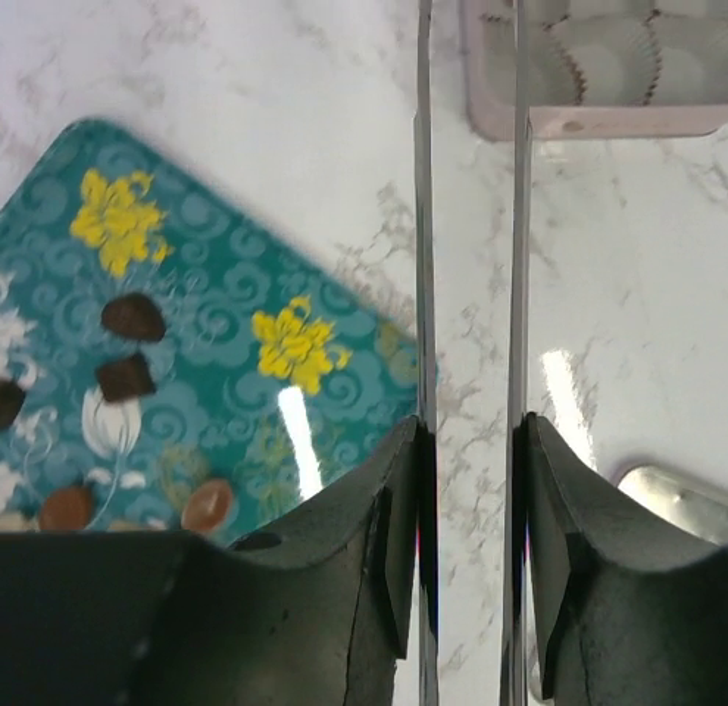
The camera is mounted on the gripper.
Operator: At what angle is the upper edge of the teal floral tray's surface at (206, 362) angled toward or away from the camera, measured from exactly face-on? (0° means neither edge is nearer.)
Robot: 5 deg toward.
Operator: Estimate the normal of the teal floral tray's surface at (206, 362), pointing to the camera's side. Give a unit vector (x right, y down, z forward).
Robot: [-0.05, 0.07, -1.00]
